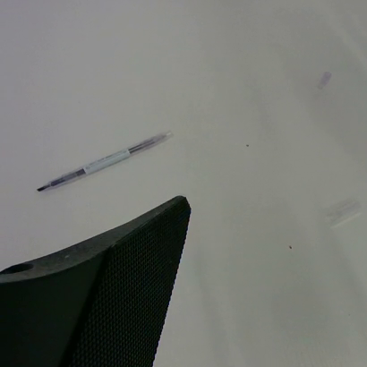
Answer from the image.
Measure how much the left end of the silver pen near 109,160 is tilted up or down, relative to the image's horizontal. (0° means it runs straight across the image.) down by 23 degrees
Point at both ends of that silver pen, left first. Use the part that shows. 38,191 and 171,133
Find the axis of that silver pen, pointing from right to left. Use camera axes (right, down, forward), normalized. (-0.86, 0.45, -0.23)
